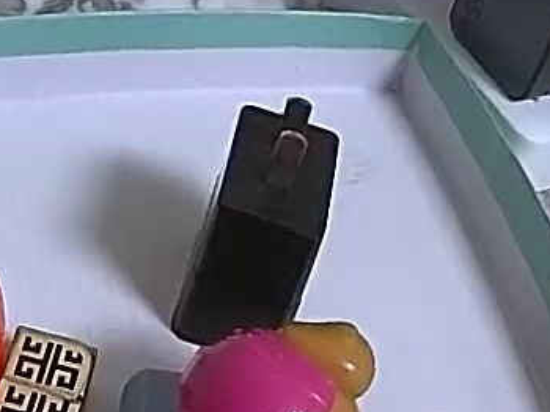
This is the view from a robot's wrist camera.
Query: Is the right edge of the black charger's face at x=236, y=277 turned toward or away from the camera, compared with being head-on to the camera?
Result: toward
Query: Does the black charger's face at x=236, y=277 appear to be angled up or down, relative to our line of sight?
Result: down
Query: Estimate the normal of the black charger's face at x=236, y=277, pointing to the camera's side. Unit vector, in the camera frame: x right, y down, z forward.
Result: (-0.17, 0.63, -0.76)
